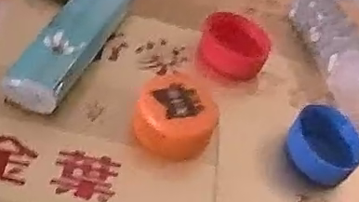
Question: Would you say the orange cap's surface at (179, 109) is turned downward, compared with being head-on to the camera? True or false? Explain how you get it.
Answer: Normal (right, down, forward): [0.23, -0.65, -0.73]
Result: false

